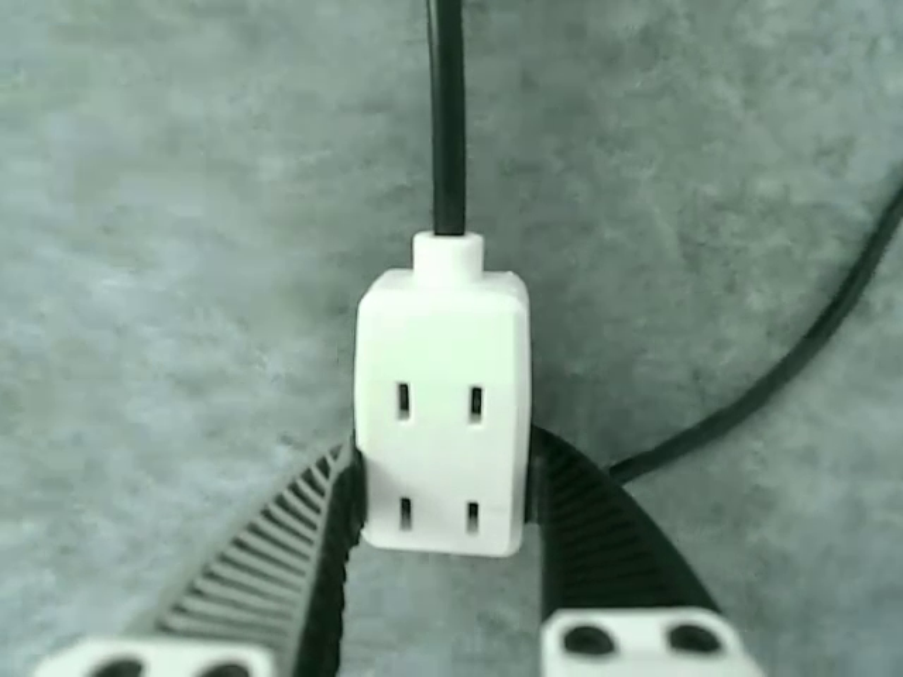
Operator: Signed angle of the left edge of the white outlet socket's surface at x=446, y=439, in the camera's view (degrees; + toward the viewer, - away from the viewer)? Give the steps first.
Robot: Normal (right, down, forward): [-0.11, 0.24, -0.96]
Result: -7
